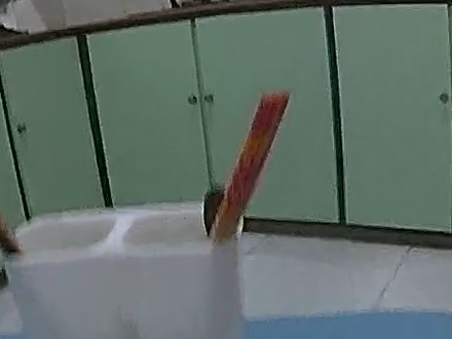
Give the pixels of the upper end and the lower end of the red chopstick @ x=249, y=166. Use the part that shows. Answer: x=279, y=89 and x=218, y=242
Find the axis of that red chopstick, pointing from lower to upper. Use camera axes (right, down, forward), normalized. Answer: [0.29, -0.78, -0.56]
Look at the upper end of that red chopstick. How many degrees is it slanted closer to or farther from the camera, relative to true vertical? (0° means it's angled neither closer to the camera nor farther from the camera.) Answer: 22° closer
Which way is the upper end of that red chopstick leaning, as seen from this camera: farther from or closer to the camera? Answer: closer
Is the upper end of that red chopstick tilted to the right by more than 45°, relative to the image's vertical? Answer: nope
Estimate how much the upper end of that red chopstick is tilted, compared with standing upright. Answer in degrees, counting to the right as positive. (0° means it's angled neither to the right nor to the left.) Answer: 24
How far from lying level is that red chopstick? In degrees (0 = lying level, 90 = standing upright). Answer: 59°
